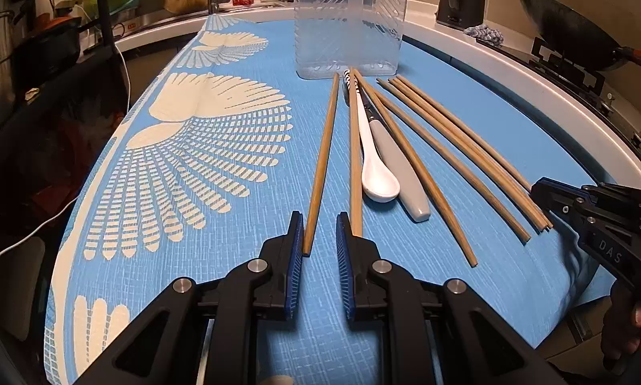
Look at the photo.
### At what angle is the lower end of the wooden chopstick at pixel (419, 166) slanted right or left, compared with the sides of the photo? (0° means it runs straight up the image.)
Right by 32 deg

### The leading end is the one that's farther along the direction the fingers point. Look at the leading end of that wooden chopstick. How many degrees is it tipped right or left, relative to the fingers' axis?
Left by 12 deg

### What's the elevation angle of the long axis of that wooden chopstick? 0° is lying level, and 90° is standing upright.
3 deg

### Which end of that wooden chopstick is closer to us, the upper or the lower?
Lower

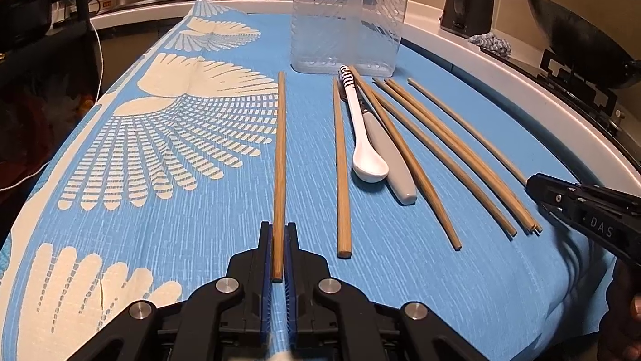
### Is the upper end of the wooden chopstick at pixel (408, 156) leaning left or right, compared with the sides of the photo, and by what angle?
Left by 31 deg

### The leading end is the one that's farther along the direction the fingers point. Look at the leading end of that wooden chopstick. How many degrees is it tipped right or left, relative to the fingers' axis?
Left by 4 deg

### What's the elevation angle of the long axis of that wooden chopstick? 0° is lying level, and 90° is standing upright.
3 deg

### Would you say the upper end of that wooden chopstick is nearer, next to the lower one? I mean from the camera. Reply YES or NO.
NO

